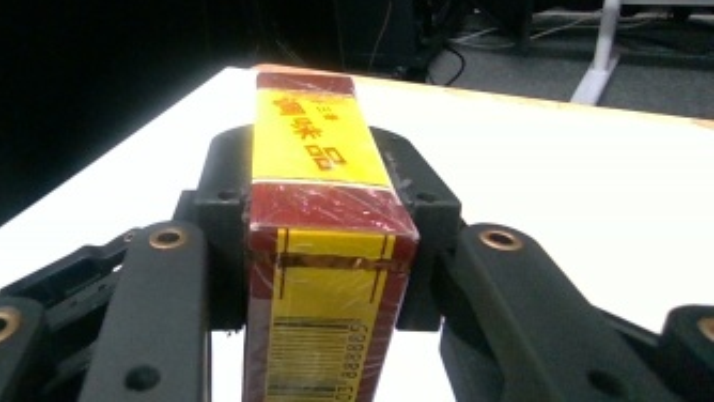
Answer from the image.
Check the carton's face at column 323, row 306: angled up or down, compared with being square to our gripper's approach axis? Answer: Down
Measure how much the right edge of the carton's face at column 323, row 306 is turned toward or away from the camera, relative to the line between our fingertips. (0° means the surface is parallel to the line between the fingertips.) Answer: 0 deg
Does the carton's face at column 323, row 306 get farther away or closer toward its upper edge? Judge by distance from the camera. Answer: Closer
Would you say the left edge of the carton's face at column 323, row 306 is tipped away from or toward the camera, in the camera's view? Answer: Toward
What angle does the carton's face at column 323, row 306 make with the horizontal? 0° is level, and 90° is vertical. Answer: 84 deg
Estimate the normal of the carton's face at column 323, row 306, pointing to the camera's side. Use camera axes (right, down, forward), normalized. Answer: [0.18, 0.56, -0.81]
